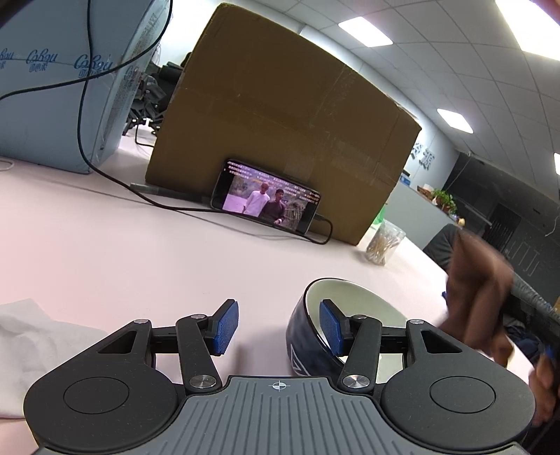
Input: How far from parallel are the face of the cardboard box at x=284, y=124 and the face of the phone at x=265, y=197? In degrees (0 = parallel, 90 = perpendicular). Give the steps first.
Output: Normal (right, down, forward): (0.31, 0.46, -0.83)
Other normal: (0.33, 0.30, -0.89)
Result: 10 degrees
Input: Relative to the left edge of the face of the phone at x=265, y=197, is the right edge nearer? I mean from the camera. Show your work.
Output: Normal (right, down, forward): (0.33, 0.30, -0.89)
Result: no
